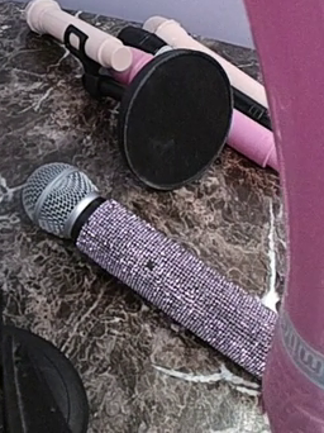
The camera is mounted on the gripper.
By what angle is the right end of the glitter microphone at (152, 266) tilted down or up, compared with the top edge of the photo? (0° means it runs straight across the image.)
Down by 35°.
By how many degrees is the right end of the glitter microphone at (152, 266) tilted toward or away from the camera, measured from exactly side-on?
Toward the camera by 8°.
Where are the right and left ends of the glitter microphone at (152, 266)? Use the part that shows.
(277, 353) and (28, 178)
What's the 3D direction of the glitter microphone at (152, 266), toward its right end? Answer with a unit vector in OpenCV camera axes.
[0.83, 0.53, -0.18]
